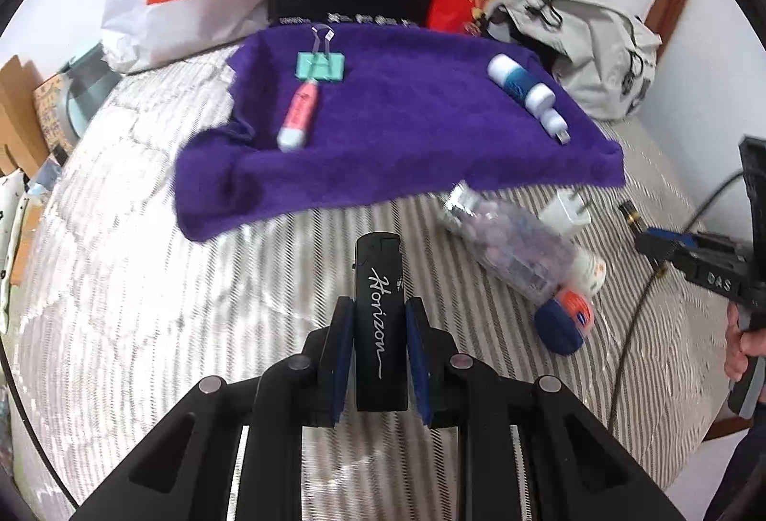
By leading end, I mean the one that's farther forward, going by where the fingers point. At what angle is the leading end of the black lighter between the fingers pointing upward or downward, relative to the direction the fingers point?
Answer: 45 deg upward
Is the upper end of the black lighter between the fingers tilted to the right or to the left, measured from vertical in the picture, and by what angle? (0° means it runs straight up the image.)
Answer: 1 deg to the left
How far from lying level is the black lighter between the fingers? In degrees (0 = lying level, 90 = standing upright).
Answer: 1 deg
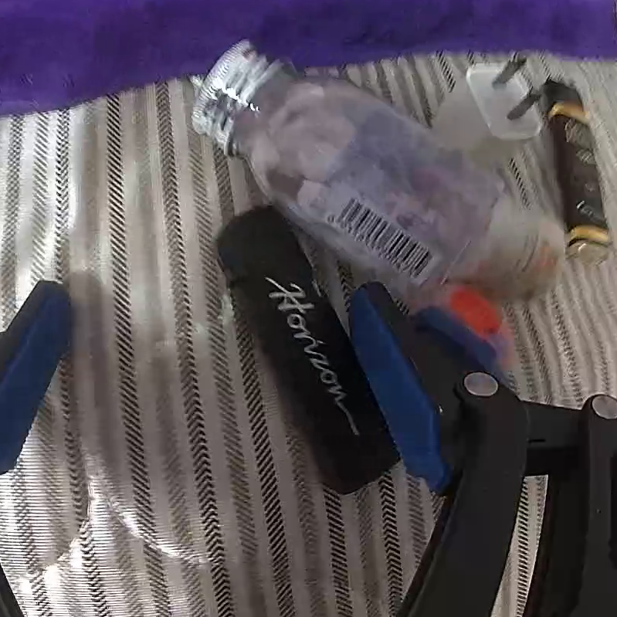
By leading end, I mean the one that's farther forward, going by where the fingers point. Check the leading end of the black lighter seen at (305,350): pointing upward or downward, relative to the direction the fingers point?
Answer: Upward
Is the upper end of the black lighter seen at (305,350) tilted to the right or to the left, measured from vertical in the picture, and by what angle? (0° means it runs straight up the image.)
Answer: 27 deg to the left
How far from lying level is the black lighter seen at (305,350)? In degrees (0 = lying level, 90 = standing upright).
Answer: 5 deg
